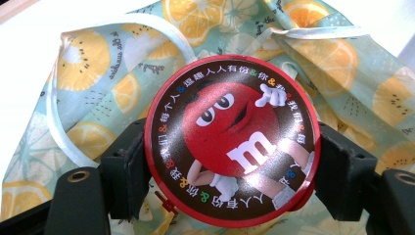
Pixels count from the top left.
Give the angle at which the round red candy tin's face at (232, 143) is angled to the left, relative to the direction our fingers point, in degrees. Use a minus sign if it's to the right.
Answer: 1
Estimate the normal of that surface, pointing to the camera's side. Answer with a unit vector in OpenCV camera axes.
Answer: x=-0.01, y=-0.21, z=-0.98
